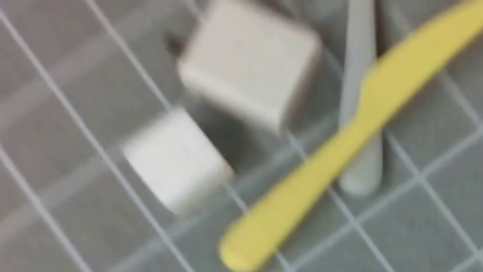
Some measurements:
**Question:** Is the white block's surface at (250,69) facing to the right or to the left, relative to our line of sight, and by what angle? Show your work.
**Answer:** Normal (right, down, forward): (-0.07, -0.33, -0.94)
Result: to the left by 3 degrees

